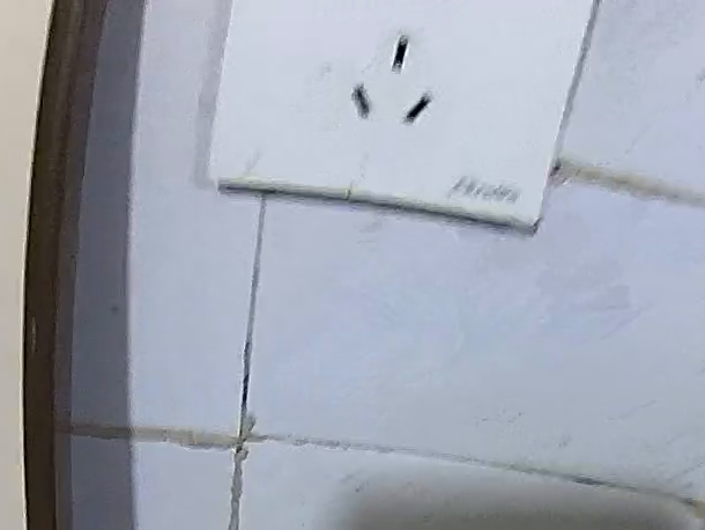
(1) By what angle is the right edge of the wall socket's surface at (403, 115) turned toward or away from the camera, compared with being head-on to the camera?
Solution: 1 degree toward
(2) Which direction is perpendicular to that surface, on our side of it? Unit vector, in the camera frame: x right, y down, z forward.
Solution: (-0.06, 0.27, -0.96)
